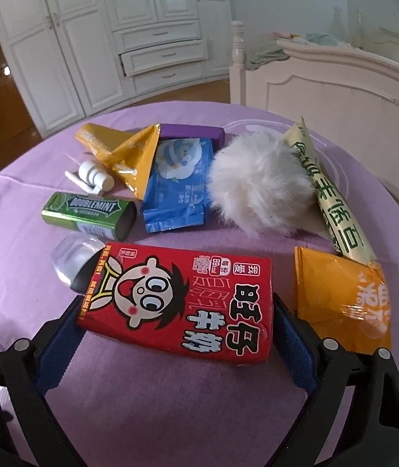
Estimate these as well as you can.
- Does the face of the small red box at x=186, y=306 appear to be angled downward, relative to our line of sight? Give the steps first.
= Normal (right, down, forward): [-0.07, -0.64, -0.77]
Result: no
